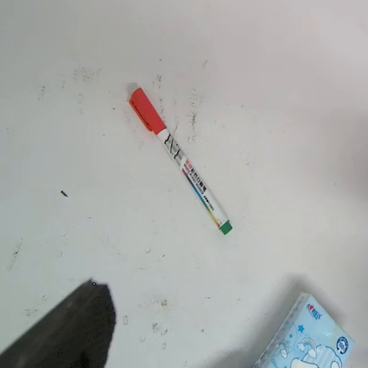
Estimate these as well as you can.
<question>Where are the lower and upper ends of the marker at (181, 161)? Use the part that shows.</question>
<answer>(230, 230) and (133, 91)</answer>
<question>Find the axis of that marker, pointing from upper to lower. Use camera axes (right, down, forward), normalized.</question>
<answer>(0.60, 0.80, -0.10)</answer>
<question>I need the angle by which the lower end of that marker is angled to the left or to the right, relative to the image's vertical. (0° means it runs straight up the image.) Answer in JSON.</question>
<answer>{"direction": "right", "degrees": 35}</answer>
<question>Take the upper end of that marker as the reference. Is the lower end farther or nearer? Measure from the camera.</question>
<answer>nearer</answer>
